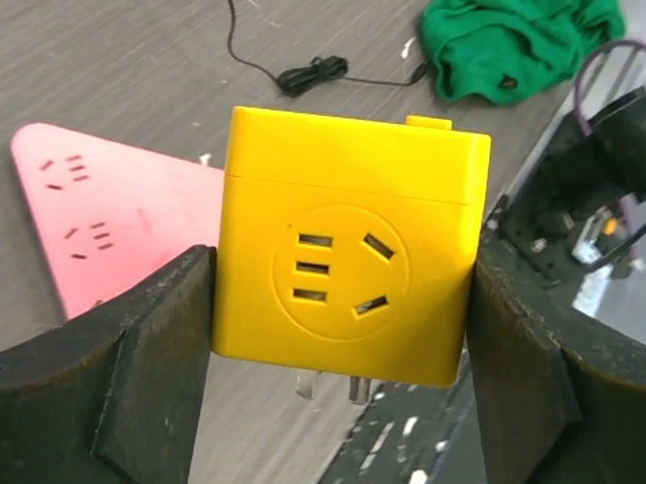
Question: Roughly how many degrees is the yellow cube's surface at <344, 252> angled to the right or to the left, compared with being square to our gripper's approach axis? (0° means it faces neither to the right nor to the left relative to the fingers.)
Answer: 5° left

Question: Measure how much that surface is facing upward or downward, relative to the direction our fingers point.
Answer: 44° up

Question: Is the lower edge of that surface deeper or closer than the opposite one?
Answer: Deeper

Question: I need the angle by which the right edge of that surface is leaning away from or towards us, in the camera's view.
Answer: 4° towards

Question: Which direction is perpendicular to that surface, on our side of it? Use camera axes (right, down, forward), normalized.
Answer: x=-0.10, y=0.18, z=-0.98

